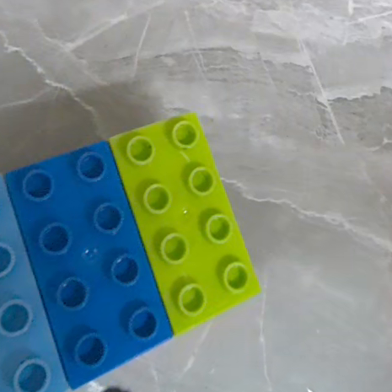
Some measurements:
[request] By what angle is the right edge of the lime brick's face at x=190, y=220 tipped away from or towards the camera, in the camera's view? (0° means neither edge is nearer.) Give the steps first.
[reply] Normal (right, down, forward): [0.22, -0.17, -0.96]
Result: 12° away from the camera
